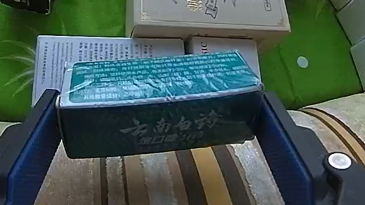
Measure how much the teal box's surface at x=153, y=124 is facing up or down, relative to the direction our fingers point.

2 deg down

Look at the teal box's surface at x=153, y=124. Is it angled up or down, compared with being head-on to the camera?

Down

